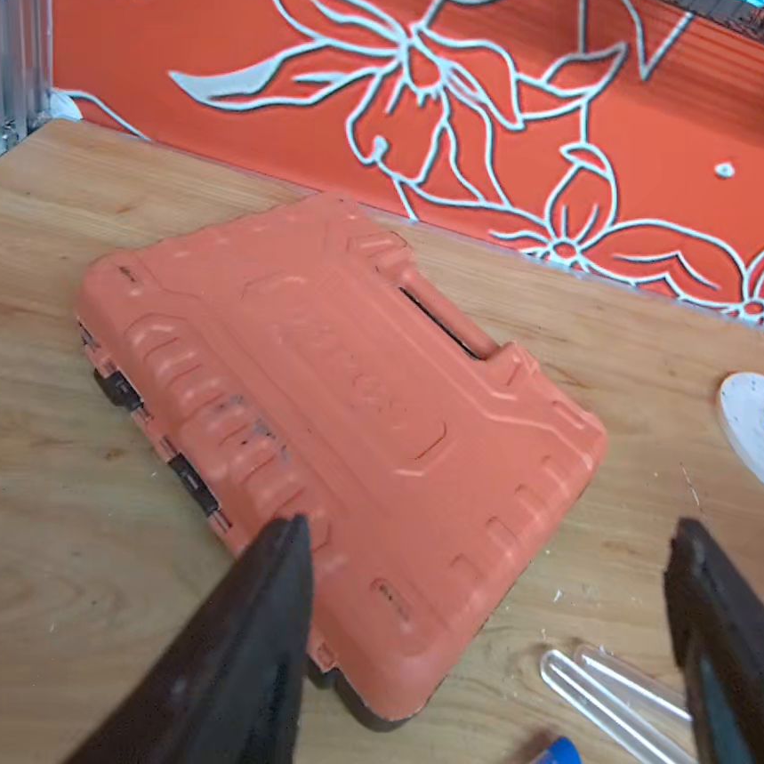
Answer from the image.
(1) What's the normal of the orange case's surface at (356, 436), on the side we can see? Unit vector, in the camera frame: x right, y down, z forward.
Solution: x=0.24, y=-0.65, z=-0.72
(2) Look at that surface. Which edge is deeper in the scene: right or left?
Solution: Right.
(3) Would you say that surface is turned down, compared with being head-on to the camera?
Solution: No.
